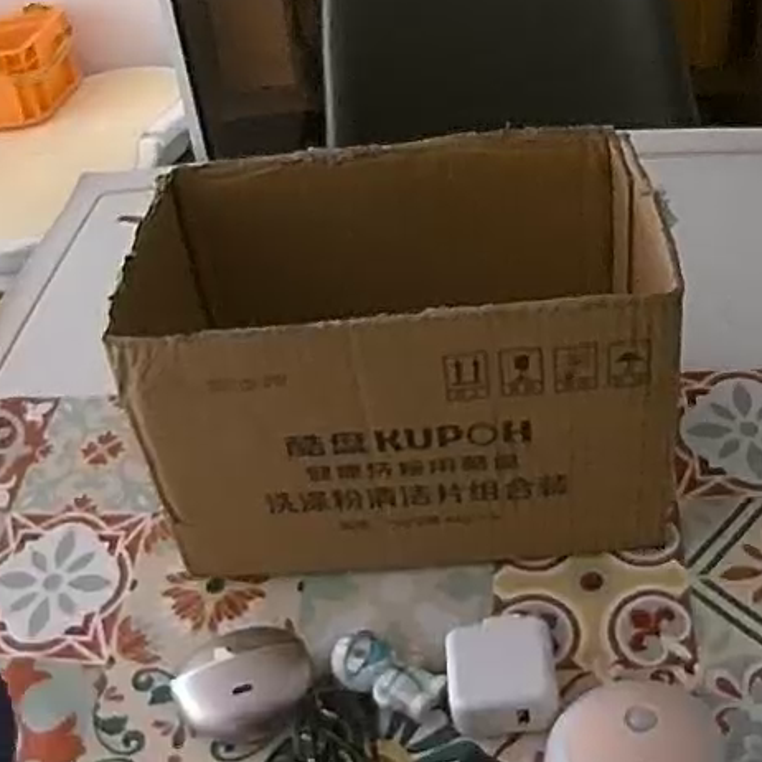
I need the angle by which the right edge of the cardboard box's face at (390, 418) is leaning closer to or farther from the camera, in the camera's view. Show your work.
Normal (right, down, forward): (-0.01, 0.66, -0.75)
Result: 0 degrees
